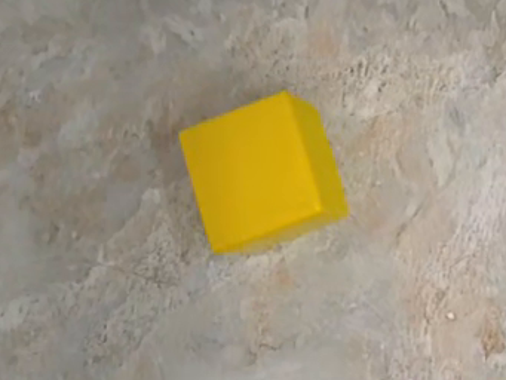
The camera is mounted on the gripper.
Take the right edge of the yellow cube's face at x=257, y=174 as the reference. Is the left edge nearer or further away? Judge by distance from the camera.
further away
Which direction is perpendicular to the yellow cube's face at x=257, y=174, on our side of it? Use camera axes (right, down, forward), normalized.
x=-0.33, y=-0.04, z=-0.94
